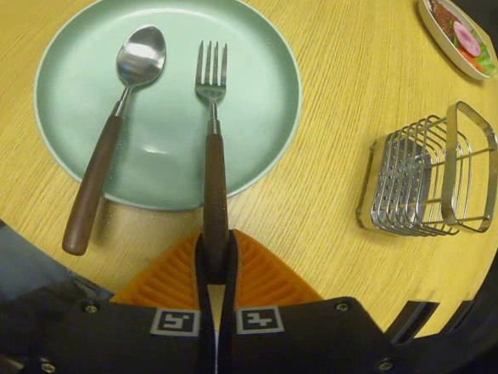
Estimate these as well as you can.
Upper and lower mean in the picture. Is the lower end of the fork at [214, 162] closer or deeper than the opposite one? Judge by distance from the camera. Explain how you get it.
Ends: lower [218, 282]; upper [210, 41]
Axis, upper to lower (right, down, forward): x=0.10, y=0.87, z=-0.49
Result: Closer.
